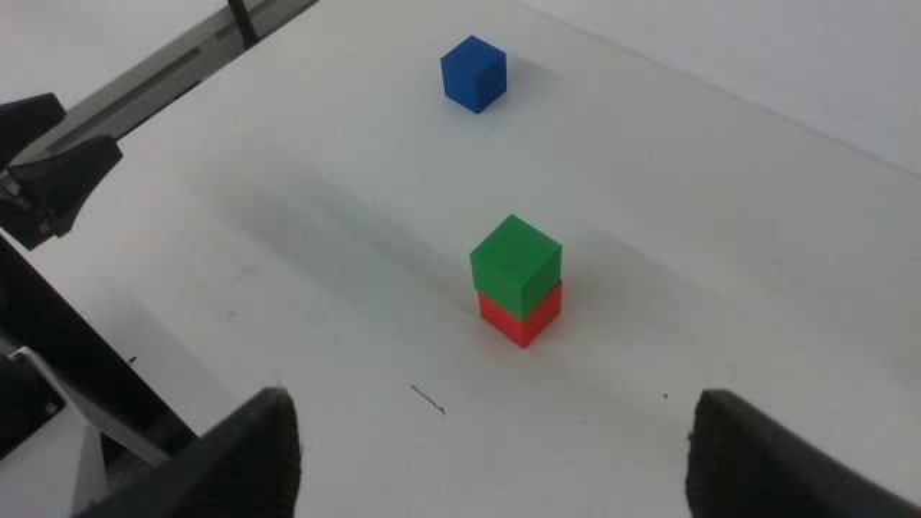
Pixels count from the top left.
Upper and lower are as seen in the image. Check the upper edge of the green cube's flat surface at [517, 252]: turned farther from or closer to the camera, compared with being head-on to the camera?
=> farther
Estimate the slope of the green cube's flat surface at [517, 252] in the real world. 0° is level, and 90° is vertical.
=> 1 degree
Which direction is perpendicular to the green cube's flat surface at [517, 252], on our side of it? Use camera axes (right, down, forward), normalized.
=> (-0.09, -0.57, -0.82)
